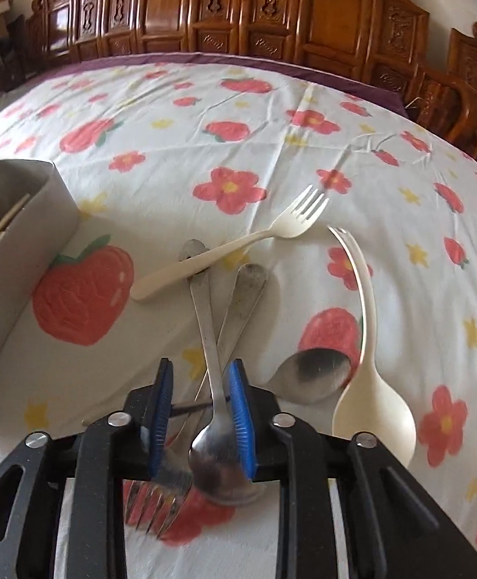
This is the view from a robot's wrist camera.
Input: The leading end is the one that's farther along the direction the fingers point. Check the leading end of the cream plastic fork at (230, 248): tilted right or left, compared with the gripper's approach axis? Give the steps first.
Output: Ends: right (331, 205); left (129, 295)
Axis, left to right (right, down, forward): (0.86, -0.42, 0.29)
Fingers: (-0.13, -0.22, 0.97)
Result: right
